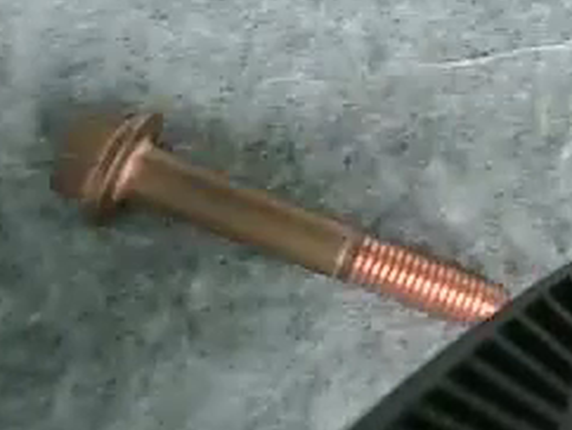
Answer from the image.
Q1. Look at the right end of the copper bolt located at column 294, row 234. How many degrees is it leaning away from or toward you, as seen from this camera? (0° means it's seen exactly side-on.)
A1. Toward me by 5°

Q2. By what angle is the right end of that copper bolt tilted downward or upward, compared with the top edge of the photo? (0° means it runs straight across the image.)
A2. Downward by 21°

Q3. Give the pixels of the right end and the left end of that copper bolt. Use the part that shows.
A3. column 503, row 312 and column 58, row 145

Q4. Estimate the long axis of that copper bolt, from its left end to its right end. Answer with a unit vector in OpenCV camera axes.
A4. (0.92, 0.39, -0.09)

